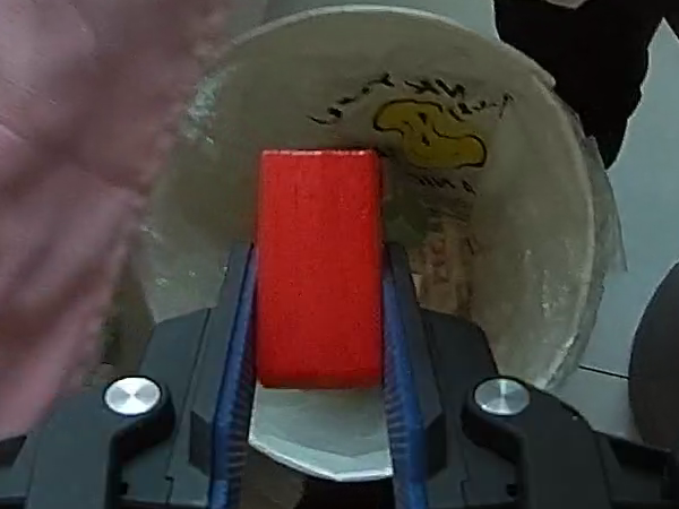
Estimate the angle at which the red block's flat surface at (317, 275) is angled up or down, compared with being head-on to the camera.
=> 13 degrees up
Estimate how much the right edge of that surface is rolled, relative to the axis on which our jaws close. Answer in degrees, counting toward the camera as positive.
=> 0
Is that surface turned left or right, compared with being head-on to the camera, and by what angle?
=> 0 degrees
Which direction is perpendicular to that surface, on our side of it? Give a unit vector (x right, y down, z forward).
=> x=0.03, y=-0.26, z=-0.97
